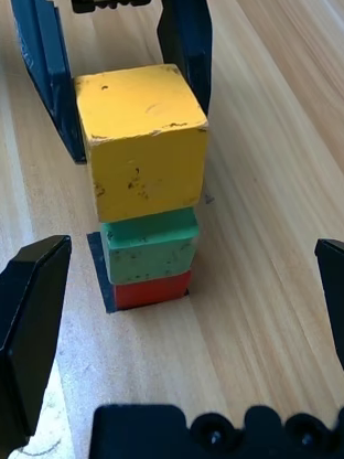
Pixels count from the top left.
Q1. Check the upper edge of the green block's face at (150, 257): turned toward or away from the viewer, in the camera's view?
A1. Toward.

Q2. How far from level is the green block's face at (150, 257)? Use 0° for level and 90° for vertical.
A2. 86°.

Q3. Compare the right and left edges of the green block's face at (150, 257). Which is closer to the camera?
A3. Left.

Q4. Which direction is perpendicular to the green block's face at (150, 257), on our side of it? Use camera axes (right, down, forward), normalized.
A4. (0.22, 0.82, -0.52)

